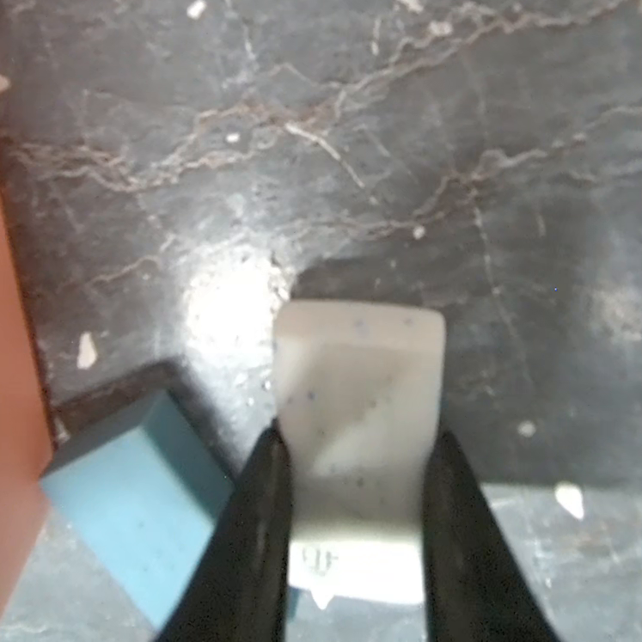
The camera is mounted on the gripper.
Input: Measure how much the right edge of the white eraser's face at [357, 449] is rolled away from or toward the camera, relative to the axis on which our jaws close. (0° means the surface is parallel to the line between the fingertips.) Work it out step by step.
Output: Normal (right, down, forward): [-0.17, 0.36, -0.92]
Line between the fingertips: [1.00, 0.02, -0.08]
Result: toward by 5°
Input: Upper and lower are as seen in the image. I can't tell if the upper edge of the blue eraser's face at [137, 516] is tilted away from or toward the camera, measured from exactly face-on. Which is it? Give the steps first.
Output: Normal (right, down, forward): [-0.21, 0.54, -0.81]
Result: toward
